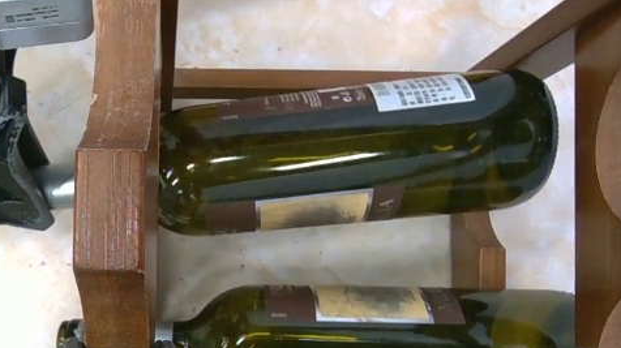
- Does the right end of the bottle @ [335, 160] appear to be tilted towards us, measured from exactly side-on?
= No.
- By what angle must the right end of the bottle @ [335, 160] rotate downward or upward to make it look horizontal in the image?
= Turn it down by 7 degrees.
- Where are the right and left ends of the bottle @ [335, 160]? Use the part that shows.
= [556, 134] and [154, 181]
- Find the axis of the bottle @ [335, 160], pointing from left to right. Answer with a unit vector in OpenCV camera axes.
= [0.95, -0.10, 0.29]
